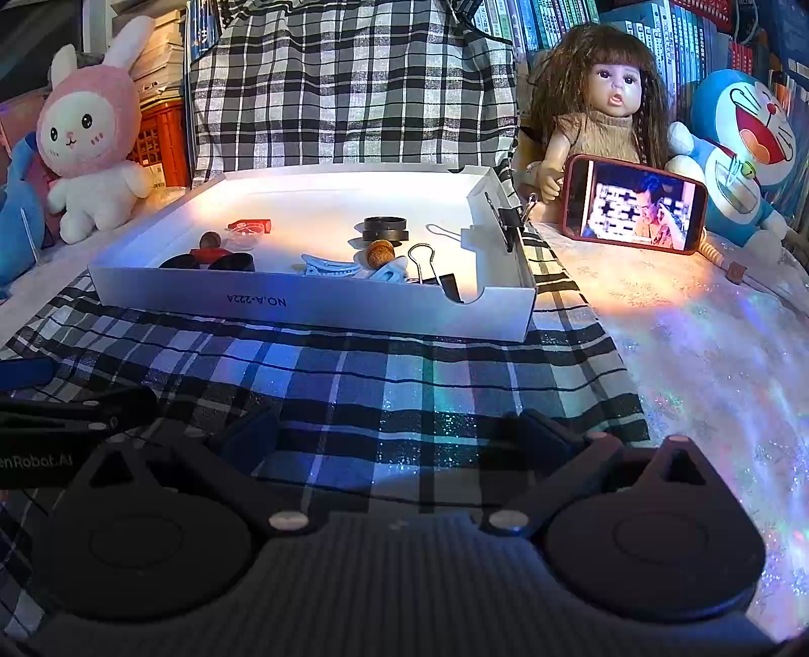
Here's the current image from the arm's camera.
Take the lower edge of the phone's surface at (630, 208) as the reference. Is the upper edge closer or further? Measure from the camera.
Closer
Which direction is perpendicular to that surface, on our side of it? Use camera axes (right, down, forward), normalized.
x=-0.08, y=0.48, z=-0.88
